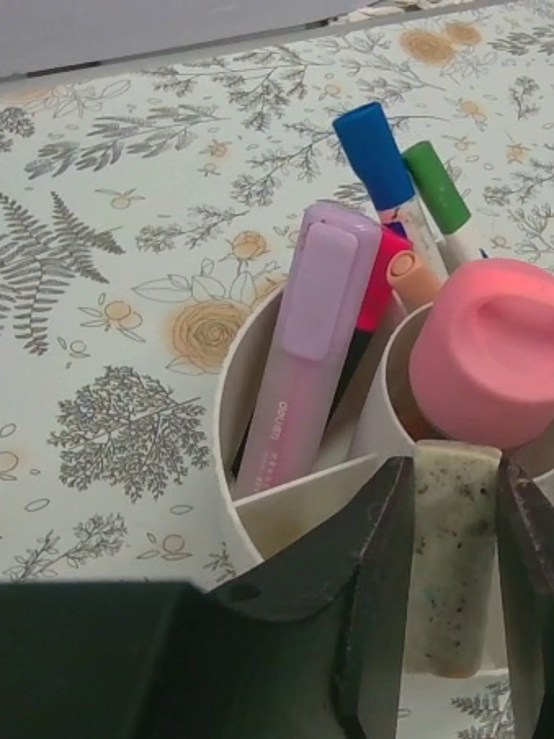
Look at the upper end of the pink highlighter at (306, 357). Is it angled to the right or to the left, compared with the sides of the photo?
to the right
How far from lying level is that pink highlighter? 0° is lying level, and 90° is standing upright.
58 deg
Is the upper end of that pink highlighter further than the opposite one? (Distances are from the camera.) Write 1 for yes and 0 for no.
0
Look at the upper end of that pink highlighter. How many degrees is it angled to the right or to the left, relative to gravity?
to the right by 8 deg
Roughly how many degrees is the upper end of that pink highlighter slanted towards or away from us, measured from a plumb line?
away from us by 32 deg
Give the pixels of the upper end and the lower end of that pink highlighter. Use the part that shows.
(350, 210) and (263, 504)
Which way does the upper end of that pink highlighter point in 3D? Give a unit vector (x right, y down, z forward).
x=0.24, y=-0.86, z=-0.45
